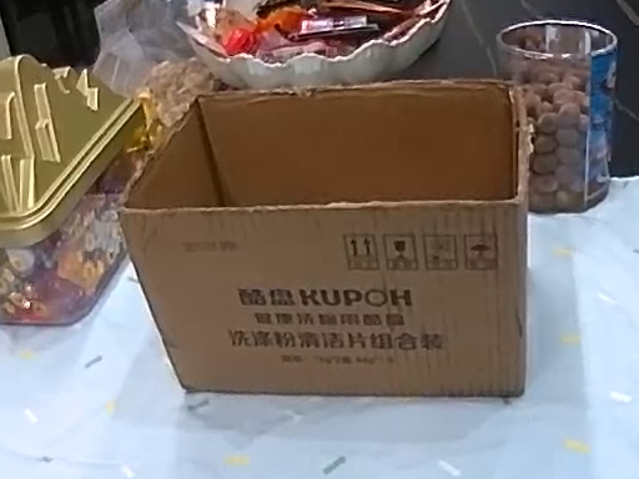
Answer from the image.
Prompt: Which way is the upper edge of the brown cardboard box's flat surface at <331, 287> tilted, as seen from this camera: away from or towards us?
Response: towards us

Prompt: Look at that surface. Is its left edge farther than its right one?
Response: yes

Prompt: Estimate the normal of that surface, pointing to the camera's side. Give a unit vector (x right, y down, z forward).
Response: [-0.21, 0.61, -0.77]

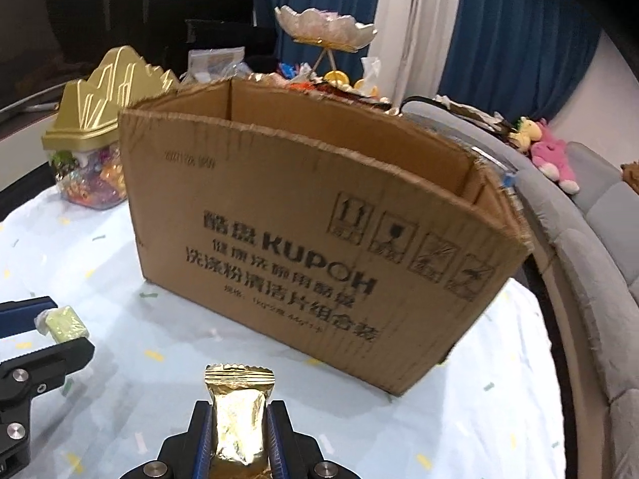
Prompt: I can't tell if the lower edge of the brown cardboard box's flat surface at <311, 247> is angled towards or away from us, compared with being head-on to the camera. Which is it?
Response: away from us

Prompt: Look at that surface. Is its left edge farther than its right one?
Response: yes

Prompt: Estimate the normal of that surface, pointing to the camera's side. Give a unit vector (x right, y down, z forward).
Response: [-0.30, 0.51, -0.81]

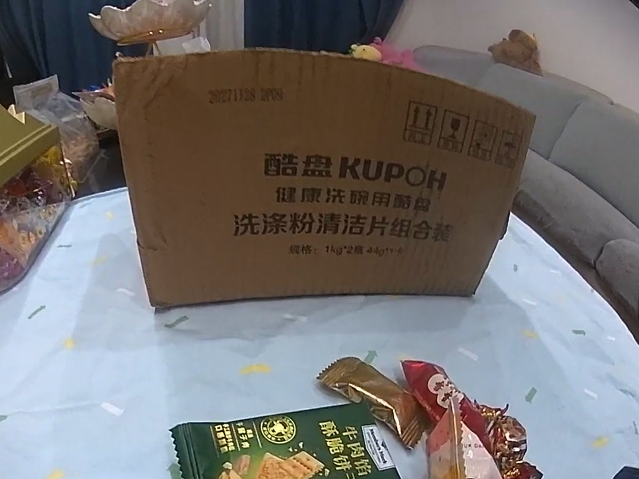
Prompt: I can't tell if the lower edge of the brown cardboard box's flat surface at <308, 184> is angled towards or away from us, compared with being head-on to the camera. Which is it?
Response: away from us

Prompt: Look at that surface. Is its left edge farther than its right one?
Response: no

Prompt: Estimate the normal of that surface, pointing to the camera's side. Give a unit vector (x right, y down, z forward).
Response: [0.26, 0.49, -0.84]

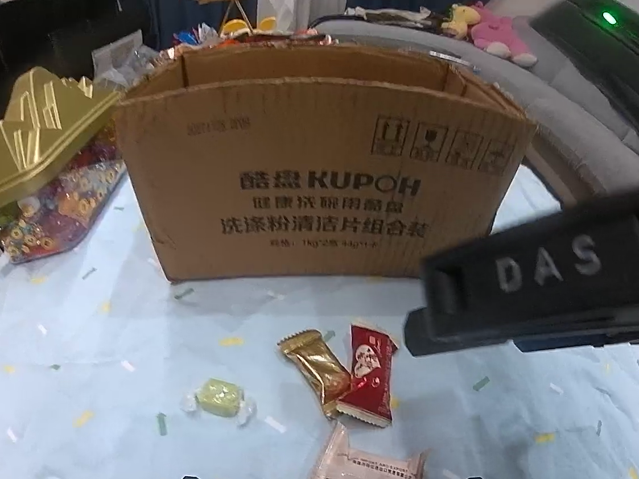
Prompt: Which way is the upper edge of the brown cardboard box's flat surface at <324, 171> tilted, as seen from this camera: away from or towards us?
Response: towards us

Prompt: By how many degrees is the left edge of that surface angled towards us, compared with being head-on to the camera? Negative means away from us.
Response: 3

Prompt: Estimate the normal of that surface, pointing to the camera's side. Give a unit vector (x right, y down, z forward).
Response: [0.04, 0.67, -0.74]

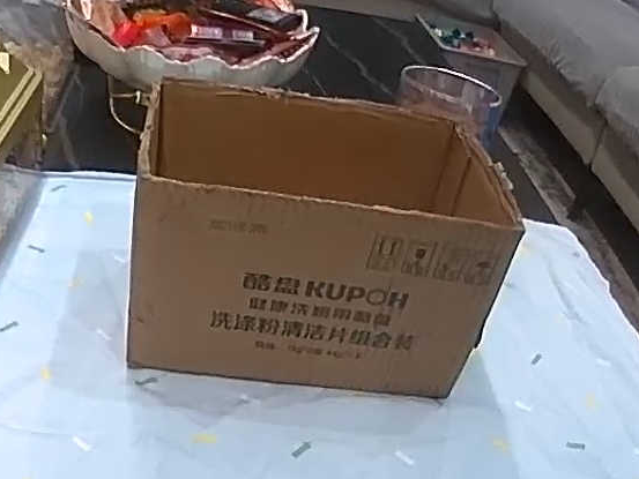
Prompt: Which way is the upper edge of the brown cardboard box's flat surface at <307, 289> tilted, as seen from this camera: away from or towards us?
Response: towards us

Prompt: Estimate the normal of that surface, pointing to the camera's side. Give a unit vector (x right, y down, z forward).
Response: [0.08, 0.58, -0.81]

